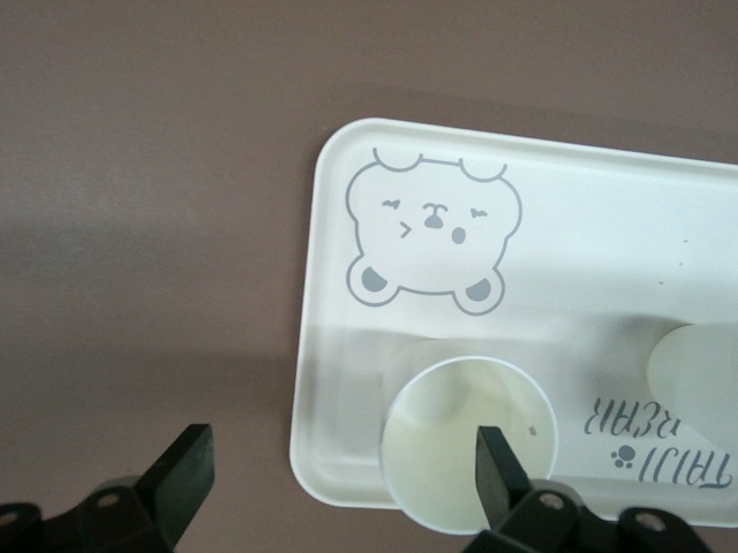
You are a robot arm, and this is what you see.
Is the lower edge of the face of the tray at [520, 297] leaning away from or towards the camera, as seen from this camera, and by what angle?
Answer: 7° away
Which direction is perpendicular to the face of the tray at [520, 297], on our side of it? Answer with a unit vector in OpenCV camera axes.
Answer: (0.07, 0.06, -1.00)
